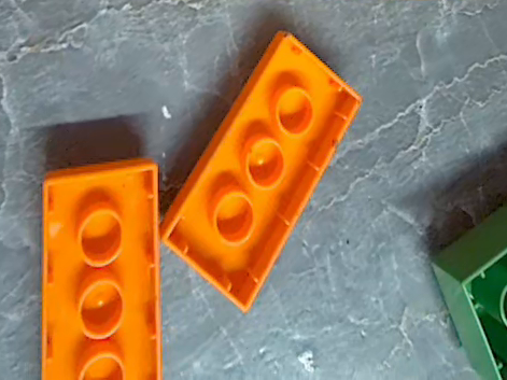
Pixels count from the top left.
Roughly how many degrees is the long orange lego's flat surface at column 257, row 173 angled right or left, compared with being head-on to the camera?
Right by 15°
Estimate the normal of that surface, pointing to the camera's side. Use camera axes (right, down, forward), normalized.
[0.25, 0.20, -0.95]
